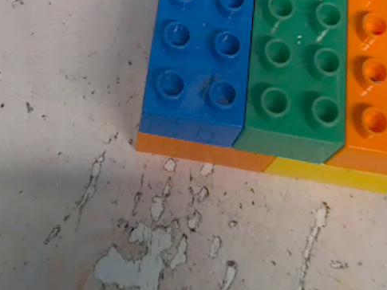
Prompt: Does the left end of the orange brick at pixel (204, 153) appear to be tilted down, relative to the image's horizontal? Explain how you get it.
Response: Ends: left (136, 141); right (273, 165)
Result: No

